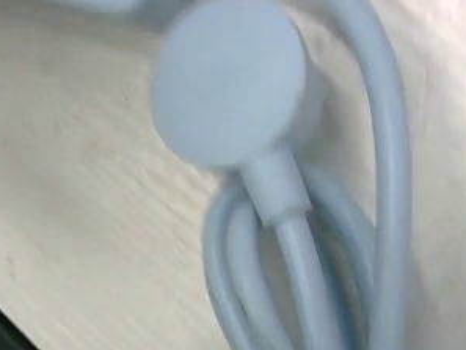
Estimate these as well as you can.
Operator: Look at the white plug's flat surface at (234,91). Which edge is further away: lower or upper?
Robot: upper
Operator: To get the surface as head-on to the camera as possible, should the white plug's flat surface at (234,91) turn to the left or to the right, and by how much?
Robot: turn it 23° right
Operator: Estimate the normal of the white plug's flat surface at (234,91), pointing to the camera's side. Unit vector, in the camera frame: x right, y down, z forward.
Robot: x=-0.39, y=-0.11, z=-0.91
